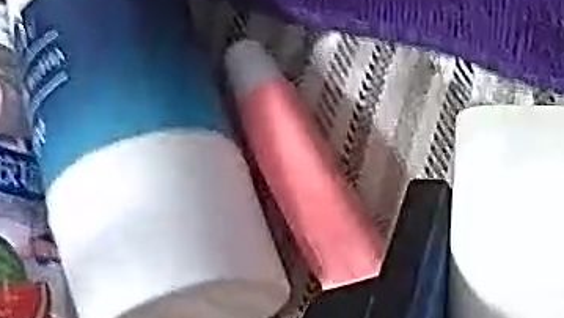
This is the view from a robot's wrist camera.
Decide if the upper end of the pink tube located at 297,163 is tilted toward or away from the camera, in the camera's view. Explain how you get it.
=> Ends: upper 238,42; lower 359,283
Axis, lower to upper (right, down, forward): (-0.38, -0.78, 0.50)
Result: away from the camera
